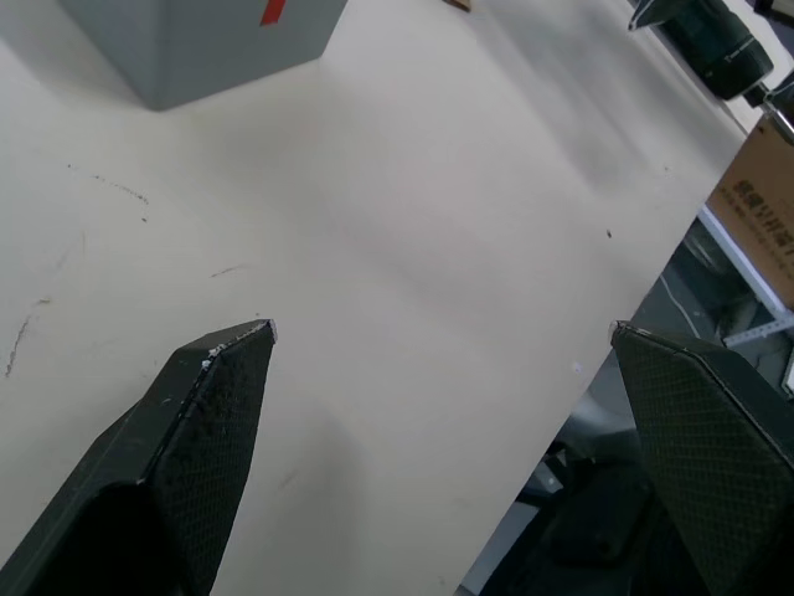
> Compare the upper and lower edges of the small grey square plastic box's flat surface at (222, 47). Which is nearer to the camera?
upper
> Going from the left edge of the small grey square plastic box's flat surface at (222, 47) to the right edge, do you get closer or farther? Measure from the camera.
farther
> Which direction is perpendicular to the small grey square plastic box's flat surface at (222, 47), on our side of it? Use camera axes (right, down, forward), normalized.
[0.65, 0.76, -0.03]
